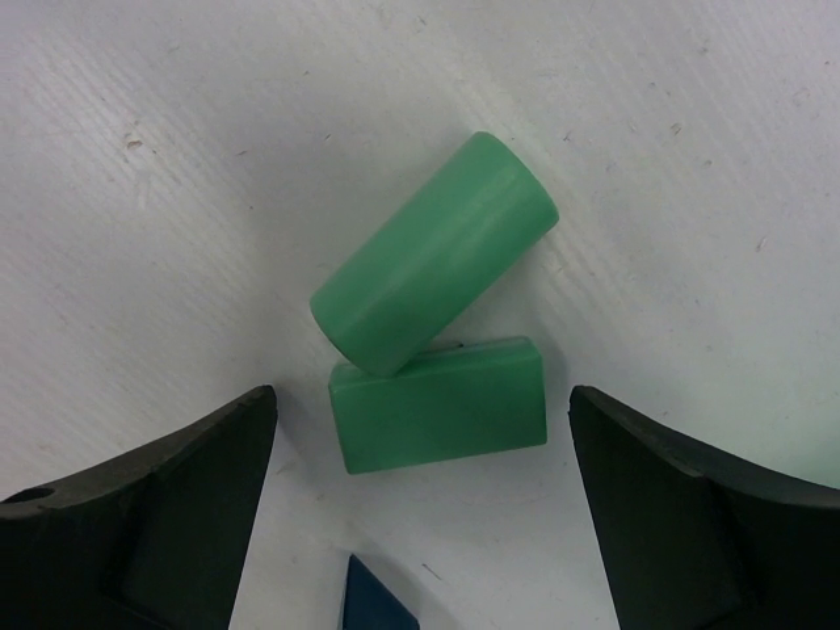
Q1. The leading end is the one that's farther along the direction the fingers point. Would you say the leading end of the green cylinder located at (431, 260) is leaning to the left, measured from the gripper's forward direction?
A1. No.

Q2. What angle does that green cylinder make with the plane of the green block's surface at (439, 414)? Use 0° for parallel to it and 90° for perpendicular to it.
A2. 1 degree.

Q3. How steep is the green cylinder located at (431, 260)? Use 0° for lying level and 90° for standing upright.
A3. 0 degrees.

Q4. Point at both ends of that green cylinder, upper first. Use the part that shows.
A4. (522, 163) and (342, 353)

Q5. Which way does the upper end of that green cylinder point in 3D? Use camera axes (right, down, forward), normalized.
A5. x=0.68, y=-0.71, z=-0.16

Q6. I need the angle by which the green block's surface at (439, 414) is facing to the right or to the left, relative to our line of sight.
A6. 6 degrees right.

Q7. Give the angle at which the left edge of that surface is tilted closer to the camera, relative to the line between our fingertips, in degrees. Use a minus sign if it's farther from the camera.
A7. 4

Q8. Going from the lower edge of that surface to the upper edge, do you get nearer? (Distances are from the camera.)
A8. Yes.

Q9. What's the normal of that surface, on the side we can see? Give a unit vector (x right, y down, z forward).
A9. x=0.06, y=0.31, z=-0.95

